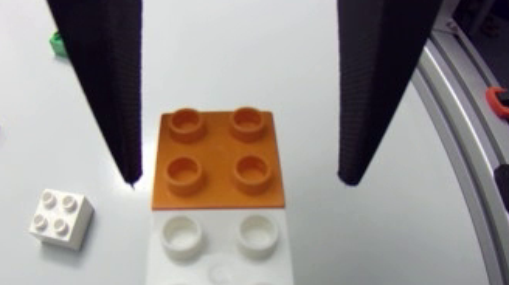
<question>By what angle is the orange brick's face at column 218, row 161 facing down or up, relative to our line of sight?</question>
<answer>38 deg up</answer>
